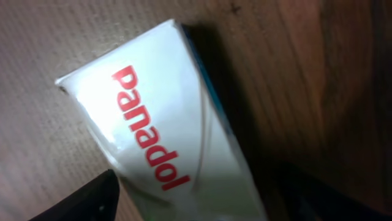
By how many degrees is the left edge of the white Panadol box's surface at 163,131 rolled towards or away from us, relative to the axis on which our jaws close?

Away from us by 4°.

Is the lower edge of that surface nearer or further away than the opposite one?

Further away.

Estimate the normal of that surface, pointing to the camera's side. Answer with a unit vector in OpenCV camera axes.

[-0.06, 0.24, -0.97]

